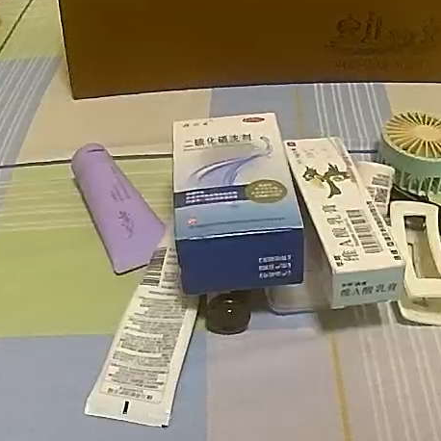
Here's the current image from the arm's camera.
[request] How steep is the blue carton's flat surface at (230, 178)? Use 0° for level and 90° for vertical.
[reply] 3°
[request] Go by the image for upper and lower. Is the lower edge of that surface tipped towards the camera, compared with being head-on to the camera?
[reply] Yes
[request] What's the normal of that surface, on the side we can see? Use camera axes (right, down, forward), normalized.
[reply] x=-0.06, y=-0.79, z=-0.61
